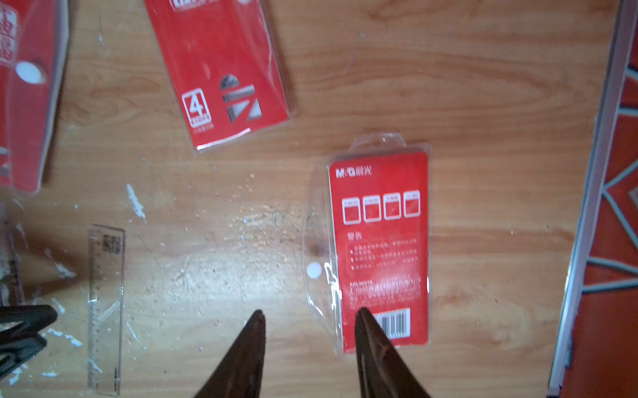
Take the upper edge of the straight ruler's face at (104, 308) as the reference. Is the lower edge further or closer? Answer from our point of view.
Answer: further
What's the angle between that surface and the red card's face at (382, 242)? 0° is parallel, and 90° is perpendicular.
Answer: 3°
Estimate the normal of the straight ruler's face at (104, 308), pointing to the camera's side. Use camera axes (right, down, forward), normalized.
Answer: x=0.03, y=0.20, z=-0.98
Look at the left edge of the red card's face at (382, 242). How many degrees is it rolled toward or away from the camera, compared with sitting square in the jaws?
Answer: toward by 3°
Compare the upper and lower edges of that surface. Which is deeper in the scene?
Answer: lower
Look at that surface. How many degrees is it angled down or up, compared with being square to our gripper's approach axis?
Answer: up by 16°
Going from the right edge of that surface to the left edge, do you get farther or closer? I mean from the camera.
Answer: closer
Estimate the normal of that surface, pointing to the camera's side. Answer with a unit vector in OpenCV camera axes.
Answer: x=0.08, y=0.20, z=-0.98
